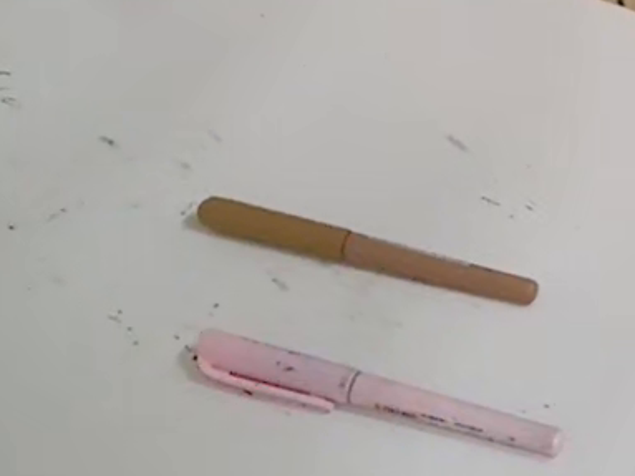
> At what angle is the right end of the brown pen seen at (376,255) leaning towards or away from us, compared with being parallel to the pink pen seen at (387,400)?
0°
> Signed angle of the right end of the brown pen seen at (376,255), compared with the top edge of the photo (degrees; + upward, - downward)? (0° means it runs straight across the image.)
-14
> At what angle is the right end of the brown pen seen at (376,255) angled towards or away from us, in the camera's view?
16° towards
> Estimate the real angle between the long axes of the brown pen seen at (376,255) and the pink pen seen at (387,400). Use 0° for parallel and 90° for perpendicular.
0°
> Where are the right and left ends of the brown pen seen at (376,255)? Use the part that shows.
(537,296) and (195,209)
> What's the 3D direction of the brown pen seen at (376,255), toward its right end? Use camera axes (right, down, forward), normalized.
(0.92, 0.24, -0.31)
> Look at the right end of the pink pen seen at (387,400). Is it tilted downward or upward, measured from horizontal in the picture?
down
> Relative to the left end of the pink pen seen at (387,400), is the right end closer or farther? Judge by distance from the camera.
closer
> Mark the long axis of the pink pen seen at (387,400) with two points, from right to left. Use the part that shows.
(561,441) and (191,353)
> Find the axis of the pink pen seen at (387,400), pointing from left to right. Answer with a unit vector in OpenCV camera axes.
(0.92, 0.25, -0.31)
